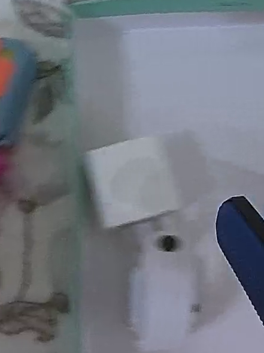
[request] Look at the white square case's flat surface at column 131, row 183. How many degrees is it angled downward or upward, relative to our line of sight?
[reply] 13° up
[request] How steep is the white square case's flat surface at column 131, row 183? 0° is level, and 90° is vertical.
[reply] 1°
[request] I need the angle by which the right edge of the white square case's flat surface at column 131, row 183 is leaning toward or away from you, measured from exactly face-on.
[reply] 3° away
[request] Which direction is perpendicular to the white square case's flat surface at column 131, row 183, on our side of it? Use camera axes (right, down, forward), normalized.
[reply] [0.05, -0.24, -0.97]
